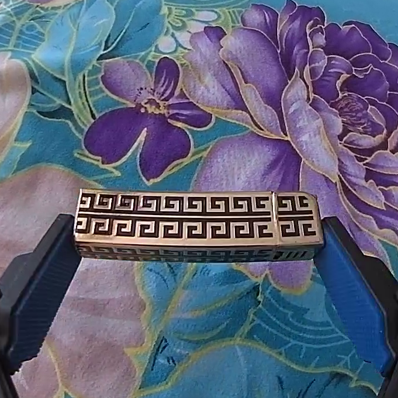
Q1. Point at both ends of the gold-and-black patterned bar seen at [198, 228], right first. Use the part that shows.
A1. [322, 223] and [75, 225]

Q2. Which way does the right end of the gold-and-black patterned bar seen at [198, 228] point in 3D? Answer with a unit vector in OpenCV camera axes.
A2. (1.00, -0.01, 0.02)

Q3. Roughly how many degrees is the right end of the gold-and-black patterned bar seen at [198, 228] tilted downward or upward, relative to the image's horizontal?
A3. 0°

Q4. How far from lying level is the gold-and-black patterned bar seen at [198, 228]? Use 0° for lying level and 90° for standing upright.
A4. 6°

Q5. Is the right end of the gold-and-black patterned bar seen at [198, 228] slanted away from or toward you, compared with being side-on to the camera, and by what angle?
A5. Away from me by 1°

